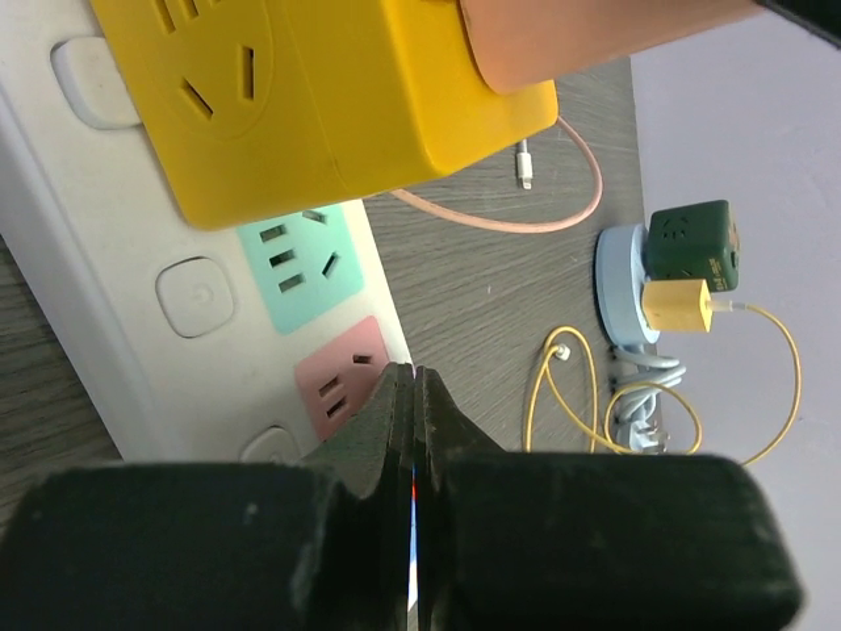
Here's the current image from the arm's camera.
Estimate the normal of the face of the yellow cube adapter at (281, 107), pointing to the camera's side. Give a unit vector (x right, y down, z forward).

x=-0.47, y=0.48, z=-0.74

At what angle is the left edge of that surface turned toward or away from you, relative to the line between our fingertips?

28° away from me

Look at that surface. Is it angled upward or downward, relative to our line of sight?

downward

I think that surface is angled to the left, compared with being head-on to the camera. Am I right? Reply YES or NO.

YES

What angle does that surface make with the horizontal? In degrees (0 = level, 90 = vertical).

88°

